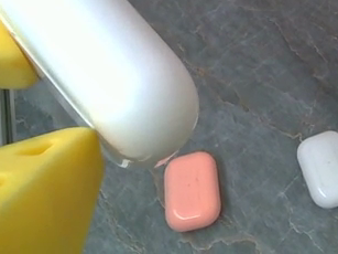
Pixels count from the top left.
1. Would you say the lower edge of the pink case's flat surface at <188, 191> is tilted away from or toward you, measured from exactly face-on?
Toward.
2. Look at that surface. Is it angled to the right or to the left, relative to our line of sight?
Left.
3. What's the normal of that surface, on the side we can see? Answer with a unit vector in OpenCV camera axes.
(-0.26, -0.43, -0.86)
